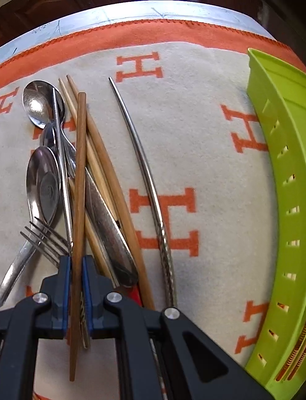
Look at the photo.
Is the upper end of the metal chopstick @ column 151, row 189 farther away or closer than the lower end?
Farther away
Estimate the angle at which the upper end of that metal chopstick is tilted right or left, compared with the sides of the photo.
15° left
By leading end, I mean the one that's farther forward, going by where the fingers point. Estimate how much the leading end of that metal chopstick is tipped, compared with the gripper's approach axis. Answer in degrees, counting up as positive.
61
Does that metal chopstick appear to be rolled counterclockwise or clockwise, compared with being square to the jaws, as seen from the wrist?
Counterclockwise
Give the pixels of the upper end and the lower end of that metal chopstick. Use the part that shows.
column 109, row 77 and column 171, row 307
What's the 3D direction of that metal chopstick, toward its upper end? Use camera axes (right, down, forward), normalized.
(-0.24, -0.95, 0.22)
